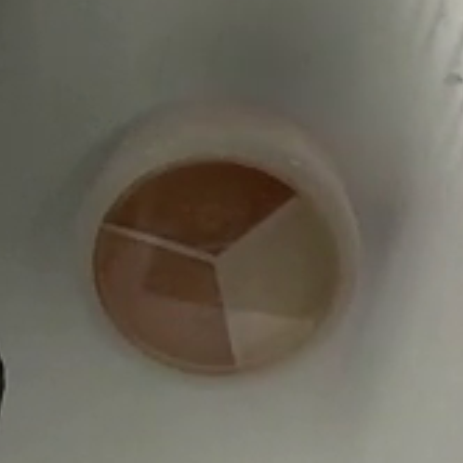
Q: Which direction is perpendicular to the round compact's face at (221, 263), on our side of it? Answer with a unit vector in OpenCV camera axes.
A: (-0.02, 0.38, -0.92)
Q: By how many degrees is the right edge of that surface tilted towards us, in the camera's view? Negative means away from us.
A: 1
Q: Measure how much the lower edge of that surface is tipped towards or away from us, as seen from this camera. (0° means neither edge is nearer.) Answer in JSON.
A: {"direction": "away", "degrees": 24}
